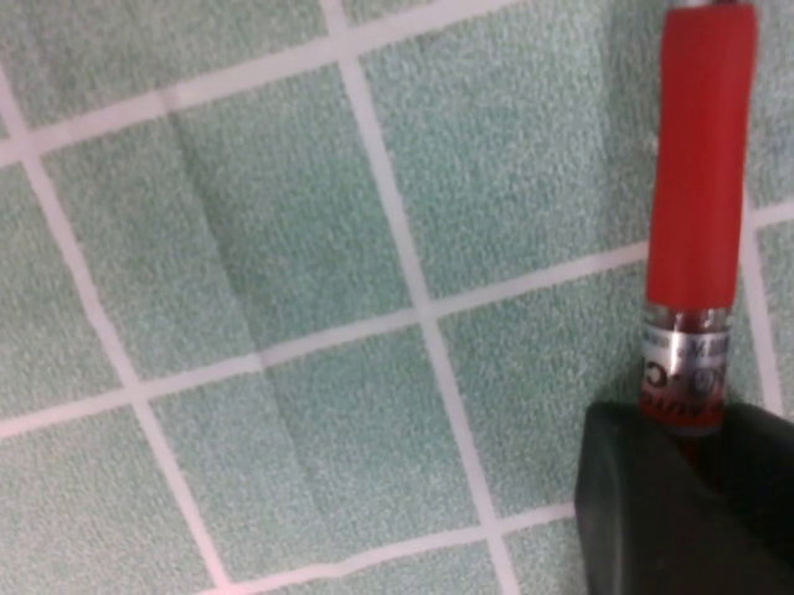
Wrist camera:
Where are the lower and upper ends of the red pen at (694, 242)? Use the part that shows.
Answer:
(677, 467) and (713, 4)
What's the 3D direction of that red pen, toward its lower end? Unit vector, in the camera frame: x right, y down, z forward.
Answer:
(0.01, 0.98, 0.22)
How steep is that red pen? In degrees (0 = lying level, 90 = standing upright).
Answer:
3 deg
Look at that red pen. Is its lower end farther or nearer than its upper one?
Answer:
farther
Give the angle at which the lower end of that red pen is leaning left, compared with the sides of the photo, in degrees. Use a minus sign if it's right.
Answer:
4
